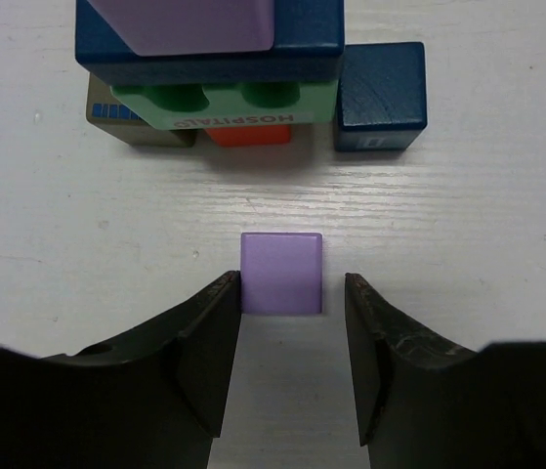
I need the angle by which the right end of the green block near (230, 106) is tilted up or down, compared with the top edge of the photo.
2° up
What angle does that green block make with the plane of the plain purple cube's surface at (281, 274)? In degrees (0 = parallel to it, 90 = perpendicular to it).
0°
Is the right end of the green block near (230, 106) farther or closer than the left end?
closer
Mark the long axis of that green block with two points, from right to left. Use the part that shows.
(337, 102) and (114, 111)
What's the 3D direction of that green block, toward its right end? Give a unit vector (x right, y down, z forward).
x=0.99, y=-0.03, z=-0.10
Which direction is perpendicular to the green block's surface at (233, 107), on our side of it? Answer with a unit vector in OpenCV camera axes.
x=0.03, y=1.00, z=-0.08
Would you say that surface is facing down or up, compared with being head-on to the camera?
down
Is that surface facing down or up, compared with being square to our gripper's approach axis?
down
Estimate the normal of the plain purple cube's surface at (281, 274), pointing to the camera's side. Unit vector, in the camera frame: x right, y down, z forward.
x=-0.10, y=-0.02, z=-0.99
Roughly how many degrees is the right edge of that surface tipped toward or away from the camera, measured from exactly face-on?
5° toward
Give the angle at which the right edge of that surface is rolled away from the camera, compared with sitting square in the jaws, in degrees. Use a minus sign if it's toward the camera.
-1
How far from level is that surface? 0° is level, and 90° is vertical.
2°
